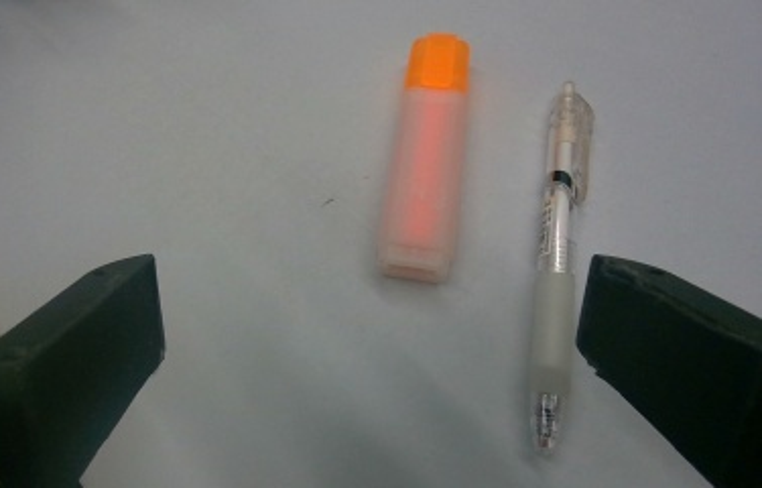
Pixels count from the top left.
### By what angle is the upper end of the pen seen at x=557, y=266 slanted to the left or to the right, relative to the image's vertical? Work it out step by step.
Ends: upper x=571, y=82; lower x=541, y=452
Result: To the right by 5°

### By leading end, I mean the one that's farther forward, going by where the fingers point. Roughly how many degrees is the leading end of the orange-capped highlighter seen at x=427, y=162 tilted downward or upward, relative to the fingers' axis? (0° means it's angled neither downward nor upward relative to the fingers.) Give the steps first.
Ends: upper x=443, y=33; lower x=412, y=279
Axis, lower to upper (right, down, forward): x=0.15, y=-0.87, z=0.47
Fingers: x=-0.11, y=-0.31, z=0.94
Result: Upward by 45°

